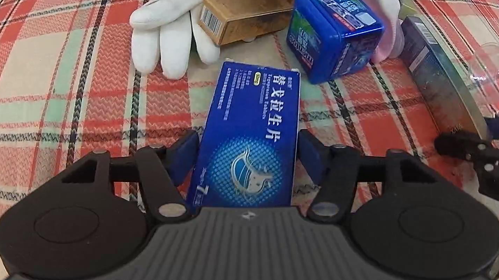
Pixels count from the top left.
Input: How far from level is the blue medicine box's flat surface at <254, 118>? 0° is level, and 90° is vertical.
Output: 7 deg
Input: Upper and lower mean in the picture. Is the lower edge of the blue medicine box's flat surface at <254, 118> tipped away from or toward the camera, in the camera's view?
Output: Toward
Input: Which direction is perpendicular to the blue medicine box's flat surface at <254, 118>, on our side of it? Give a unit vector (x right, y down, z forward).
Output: [0.06, -0.49, -0.87]
